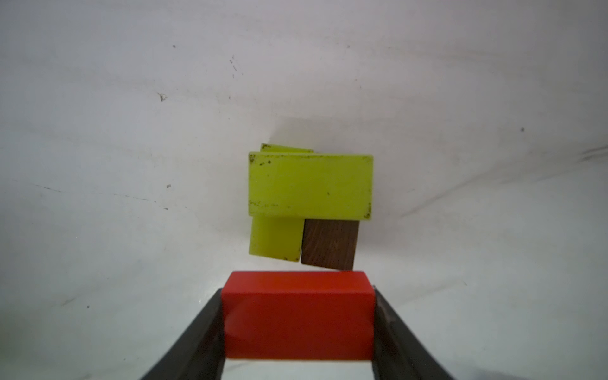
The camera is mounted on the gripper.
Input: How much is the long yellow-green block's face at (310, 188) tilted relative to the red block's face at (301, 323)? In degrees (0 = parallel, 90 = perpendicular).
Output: 5 deg
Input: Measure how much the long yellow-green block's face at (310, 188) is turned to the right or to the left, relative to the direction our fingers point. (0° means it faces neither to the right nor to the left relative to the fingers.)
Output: left by 4 deg
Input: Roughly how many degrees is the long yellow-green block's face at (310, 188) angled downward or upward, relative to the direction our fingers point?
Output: up by 24 deg
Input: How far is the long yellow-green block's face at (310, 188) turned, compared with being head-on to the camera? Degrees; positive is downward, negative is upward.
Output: 5
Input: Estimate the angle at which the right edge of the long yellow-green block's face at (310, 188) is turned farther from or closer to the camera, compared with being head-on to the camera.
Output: 0 deg
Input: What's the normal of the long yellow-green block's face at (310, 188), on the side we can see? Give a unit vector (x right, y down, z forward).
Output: [-0.03, 0.09, -1.00]
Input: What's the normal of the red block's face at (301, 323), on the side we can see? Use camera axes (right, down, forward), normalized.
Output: [0.01, 0.17, -0.99]
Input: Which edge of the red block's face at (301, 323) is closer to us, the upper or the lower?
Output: upper
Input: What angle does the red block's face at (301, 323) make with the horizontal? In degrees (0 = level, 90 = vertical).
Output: 4 deg
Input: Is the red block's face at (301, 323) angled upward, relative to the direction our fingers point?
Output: yes
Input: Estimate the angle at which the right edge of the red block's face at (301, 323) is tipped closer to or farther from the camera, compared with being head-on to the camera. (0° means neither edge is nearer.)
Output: closer by 1 deg
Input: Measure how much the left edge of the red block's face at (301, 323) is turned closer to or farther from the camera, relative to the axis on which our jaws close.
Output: farther by 2 deg
